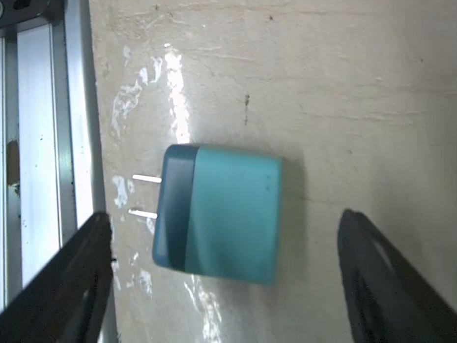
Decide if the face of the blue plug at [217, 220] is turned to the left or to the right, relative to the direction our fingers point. Left.
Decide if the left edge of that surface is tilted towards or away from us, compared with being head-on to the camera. Away.
